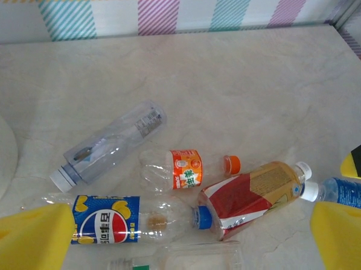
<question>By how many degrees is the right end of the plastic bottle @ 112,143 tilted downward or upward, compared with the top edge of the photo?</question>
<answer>36° up.</answer>
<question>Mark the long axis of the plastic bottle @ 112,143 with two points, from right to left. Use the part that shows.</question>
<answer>161,108 and 56,184</answer>
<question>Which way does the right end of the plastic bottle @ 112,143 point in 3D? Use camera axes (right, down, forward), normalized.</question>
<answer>(0.74, -0.60, 0.32)</answer>
